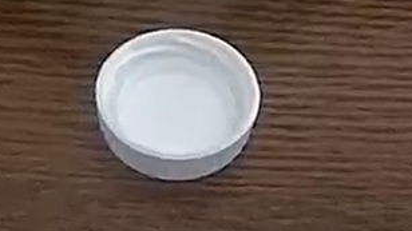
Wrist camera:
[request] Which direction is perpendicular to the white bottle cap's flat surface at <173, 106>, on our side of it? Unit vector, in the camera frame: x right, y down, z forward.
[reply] [0.11, -0.52, -0.85]
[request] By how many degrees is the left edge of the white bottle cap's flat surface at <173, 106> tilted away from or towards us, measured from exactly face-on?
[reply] 6 degrees towards
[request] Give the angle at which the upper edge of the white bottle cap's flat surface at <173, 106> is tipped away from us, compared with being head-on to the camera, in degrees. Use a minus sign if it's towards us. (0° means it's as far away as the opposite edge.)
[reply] 32
